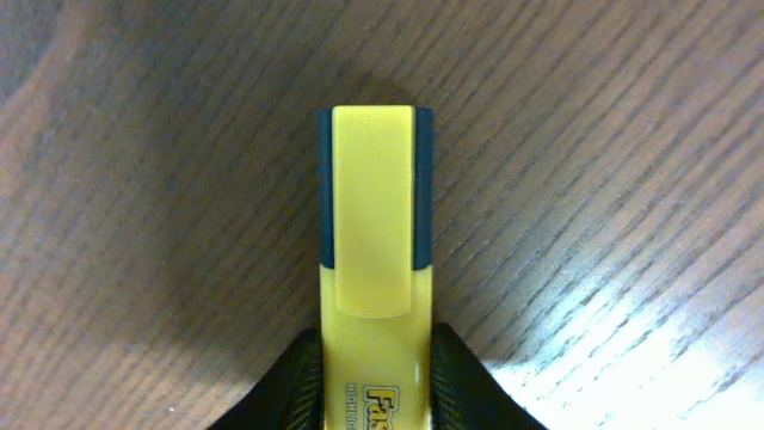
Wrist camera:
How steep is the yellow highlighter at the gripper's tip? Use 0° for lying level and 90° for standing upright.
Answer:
1°
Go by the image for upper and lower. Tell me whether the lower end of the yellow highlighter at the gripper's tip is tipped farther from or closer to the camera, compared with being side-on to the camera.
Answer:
farther from the camera
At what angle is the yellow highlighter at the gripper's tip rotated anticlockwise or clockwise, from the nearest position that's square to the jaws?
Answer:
1° anticlockwise
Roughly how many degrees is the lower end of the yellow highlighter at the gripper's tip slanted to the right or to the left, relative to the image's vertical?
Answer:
0°
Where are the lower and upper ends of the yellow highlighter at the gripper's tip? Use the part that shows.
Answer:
<379, 429> and <377, 106>
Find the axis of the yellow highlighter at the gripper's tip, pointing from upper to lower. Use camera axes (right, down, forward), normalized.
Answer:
[0.00, 0.98, 0.20]
